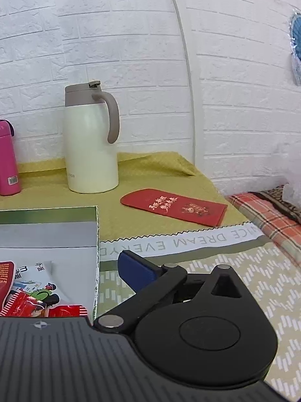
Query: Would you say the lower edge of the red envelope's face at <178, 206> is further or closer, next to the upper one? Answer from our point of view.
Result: closer
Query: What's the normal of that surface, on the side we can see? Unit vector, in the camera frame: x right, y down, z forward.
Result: x=0.01, y=-0.91, z=-0.41
